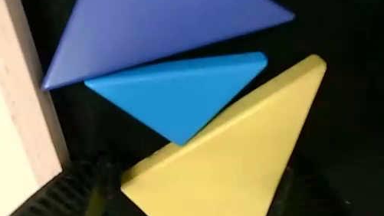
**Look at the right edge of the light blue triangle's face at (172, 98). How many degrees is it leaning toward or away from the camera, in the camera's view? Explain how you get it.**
Normal (right, down, forward): x=0.19, y=0.48, z=-0.86
Result: 9° away from the camera

